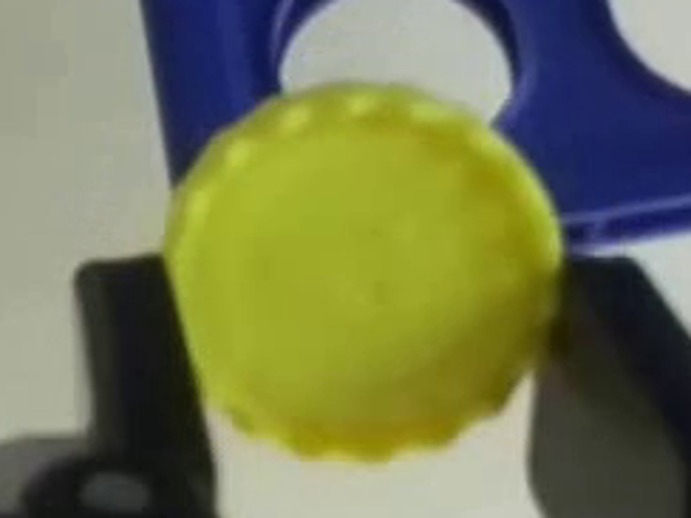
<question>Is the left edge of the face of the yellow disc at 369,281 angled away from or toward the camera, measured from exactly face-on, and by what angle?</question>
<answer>Toward by 7°.</answer>
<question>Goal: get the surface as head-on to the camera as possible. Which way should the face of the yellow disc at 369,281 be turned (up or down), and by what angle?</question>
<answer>Turn it up by 3°.</answer>
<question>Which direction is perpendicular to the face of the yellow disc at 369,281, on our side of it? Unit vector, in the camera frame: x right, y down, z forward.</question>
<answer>[0.11, 0.05, -0.99]</answer>
